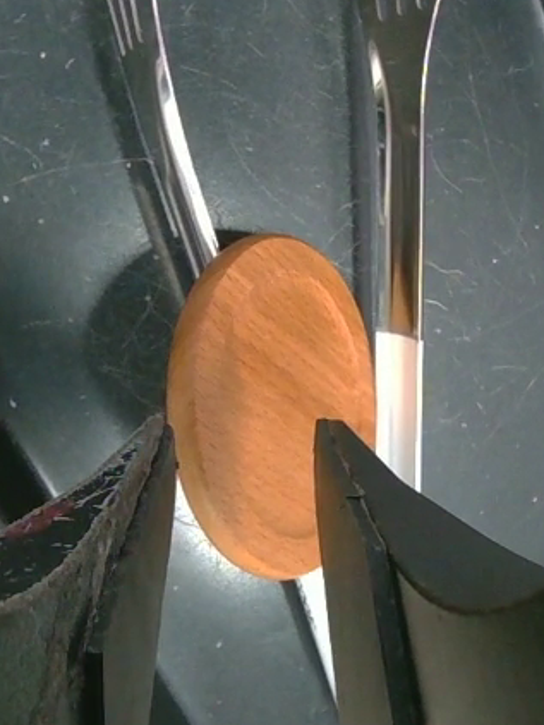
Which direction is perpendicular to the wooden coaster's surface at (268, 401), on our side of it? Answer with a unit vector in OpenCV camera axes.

x=0.69, y=0.00, z=-0.72

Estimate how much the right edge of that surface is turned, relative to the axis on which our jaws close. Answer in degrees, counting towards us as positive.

-43

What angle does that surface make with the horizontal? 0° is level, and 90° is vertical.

26°

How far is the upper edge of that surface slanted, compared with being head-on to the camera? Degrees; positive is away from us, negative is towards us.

-3

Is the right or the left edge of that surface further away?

right

